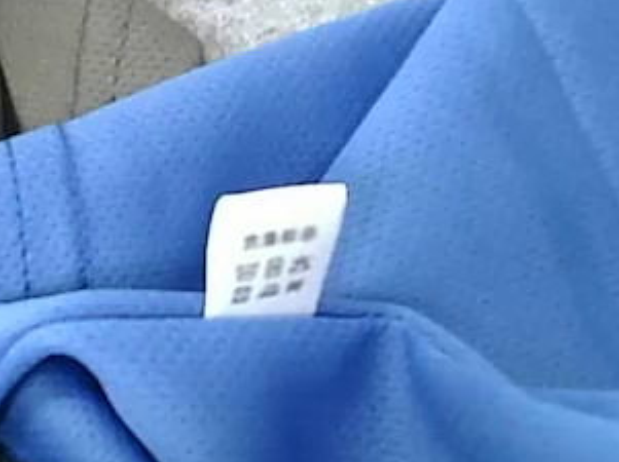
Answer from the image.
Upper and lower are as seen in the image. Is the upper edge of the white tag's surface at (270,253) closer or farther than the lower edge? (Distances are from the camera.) Closer.
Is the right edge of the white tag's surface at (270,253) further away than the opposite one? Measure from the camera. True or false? True.
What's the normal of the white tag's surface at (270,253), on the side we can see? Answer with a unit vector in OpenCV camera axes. (0.39, 0.65, -0.65)
